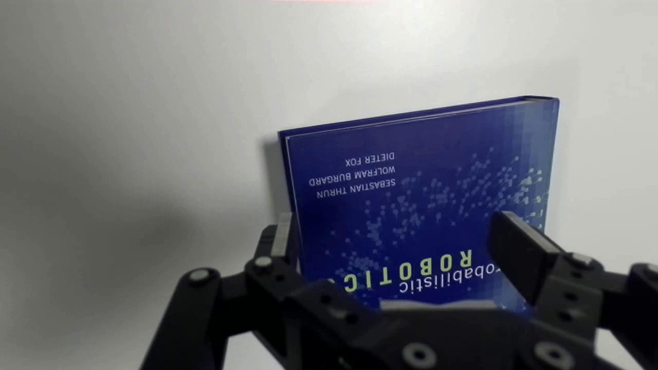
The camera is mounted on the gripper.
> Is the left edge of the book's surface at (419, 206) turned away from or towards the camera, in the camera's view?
Towards the camera
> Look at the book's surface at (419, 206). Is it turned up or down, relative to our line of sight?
Down
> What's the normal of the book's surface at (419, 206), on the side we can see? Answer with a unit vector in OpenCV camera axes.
(0.20, 0.30, -0.93)
